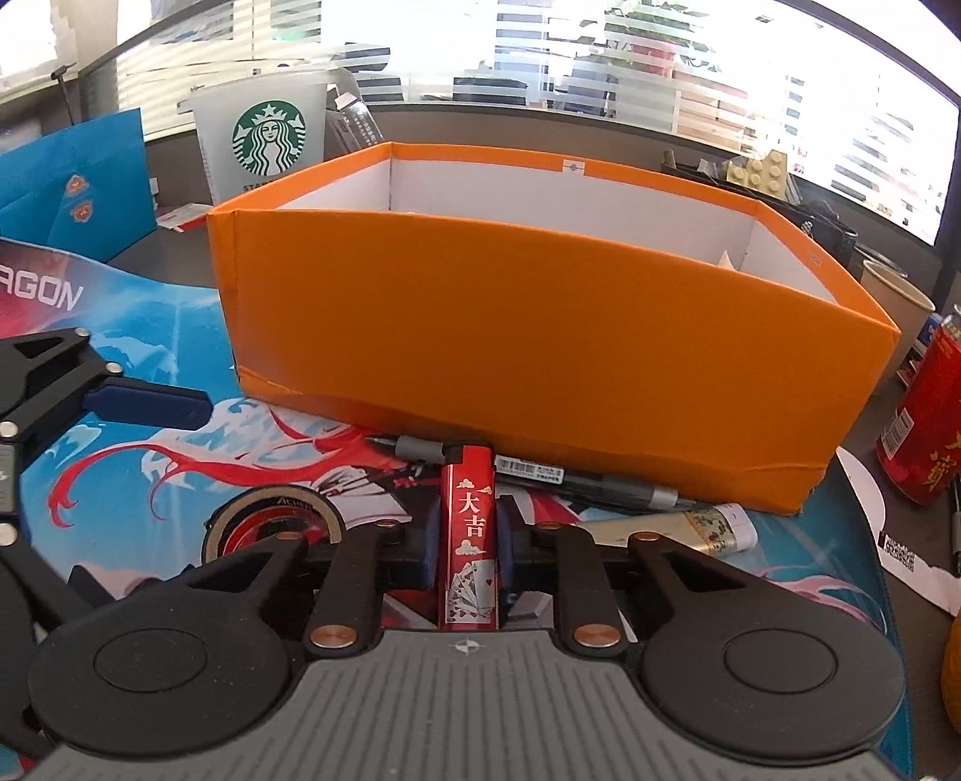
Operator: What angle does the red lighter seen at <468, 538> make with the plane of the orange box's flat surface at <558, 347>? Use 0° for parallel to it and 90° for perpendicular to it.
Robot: 75°
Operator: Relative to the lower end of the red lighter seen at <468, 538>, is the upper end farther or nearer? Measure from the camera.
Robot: Farther
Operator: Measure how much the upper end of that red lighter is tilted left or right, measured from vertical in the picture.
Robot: 1° right
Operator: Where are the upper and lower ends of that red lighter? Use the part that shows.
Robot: <469, 444> and <466, 630>
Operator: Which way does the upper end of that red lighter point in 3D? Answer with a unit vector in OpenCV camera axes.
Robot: (-0.01, -0.61, 0.79)
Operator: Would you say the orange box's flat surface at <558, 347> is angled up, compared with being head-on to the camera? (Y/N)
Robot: N
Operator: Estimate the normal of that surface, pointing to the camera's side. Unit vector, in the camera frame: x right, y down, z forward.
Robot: (-0.25, 0.56, -0.79)
